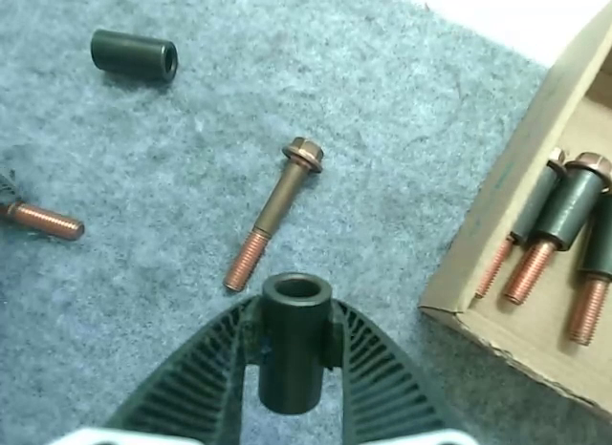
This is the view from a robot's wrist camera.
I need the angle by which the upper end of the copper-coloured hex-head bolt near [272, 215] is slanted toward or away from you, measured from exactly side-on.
3 degrees away from me
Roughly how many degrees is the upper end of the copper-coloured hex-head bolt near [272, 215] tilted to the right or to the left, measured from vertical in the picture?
29 degrees to the right
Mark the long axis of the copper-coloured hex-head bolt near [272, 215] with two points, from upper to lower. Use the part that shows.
[313, 141] and [230, 289]
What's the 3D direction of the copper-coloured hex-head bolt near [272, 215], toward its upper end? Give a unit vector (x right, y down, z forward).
x=0.48, y=-0.87, z=0.08
